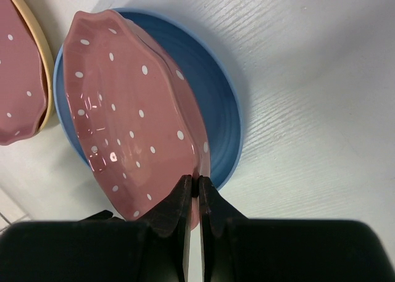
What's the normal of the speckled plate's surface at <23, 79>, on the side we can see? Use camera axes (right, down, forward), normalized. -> [-0.21, 0.44, -0.87]
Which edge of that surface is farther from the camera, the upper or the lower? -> Lower.
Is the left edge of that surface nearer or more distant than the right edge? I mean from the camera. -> More distant.
